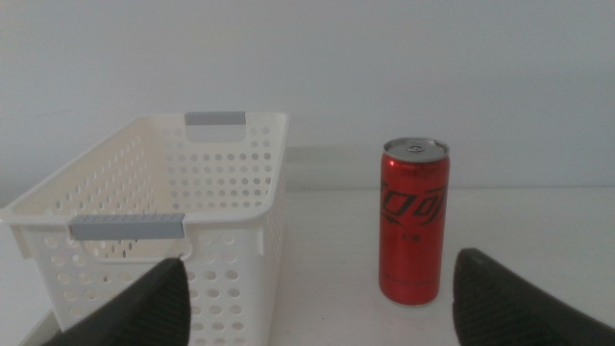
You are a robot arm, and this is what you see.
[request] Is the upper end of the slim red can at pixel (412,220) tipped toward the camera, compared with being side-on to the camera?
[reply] Yep
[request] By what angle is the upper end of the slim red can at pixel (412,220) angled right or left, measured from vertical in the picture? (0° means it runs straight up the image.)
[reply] Right by 4 degrees
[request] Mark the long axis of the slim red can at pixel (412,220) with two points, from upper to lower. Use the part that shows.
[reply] (418,138) and (405,305)
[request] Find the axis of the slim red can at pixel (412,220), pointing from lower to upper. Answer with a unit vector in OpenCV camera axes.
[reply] [-0.05, -0.87, -0.48]
